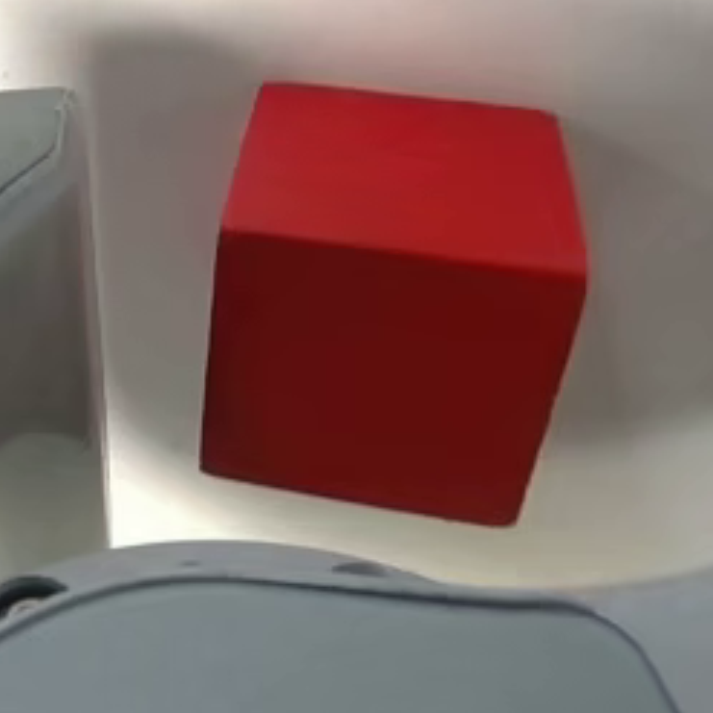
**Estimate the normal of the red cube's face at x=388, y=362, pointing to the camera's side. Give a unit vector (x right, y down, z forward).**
x=0.01, y=0.52, z=-0.85

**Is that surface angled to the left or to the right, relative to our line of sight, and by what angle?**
right by 2°

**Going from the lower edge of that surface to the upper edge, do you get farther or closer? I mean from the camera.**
closer

